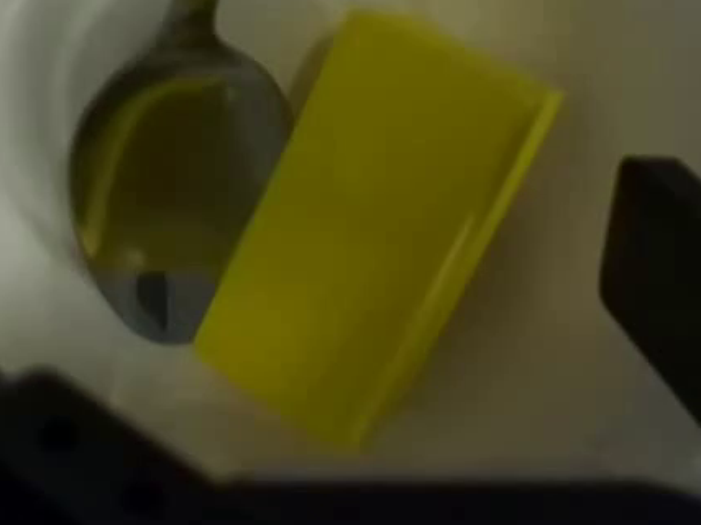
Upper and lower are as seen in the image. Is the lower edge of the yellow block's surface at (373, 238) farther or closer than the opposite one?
farther
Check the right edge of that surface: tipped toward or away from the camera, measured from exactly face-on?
toward
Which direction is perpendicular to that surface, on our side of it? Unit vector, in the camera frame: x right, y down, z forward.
(-0.20, 0.22, -0.95)
